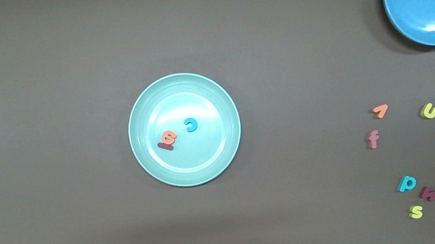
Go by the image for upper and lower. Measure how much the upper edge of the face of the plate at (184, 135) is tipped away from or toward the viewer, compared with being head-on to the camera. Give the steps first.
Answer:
Normal (right, down, forward): x=0.10, y=-0.10, z=-0.99
Result: Away from the viewer by 3°
